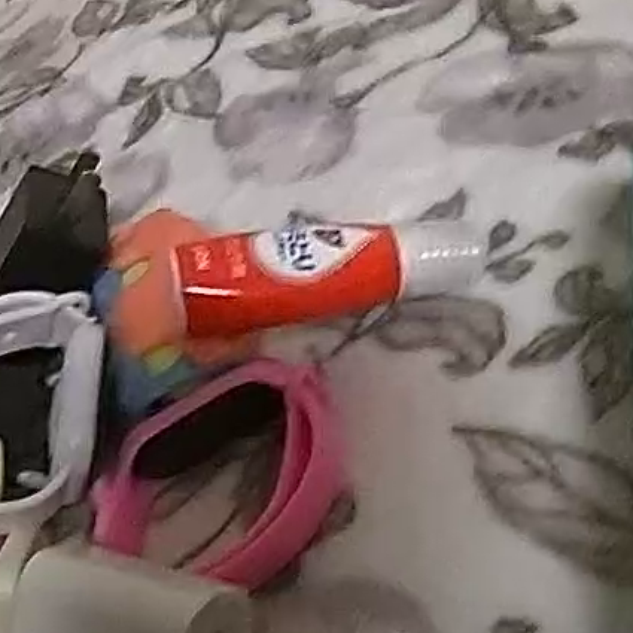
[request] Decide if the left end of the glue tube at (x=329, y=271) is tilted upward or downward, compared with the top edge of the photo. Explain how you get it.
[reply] Ends: left (x=175, y=301); right (x=484, y=248)
Result: Downward
